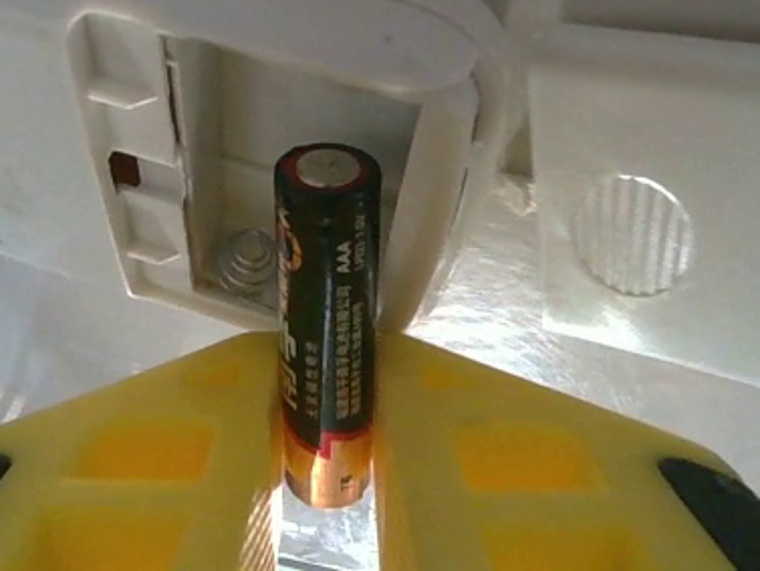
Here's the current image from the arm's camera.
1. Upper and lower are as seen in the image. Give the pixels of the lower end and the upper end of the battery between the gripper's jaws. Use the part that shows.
[330, 507] and [327, 144]
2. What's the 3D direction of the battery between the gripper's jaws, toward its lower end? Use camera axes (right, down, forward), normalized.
[-0.02, 0.82, 0.57]
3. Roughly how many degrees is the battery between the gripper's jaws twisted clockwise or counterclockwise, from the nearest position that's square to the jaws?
1 degree counterclockwise
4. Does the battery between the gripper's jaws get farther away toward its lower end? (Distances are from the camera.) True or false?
true
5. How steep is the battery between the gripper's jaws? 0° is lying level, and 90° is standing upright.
25 degrees
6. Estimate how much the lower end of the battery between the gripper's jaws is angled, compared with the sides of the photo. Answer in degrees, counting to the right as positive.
1
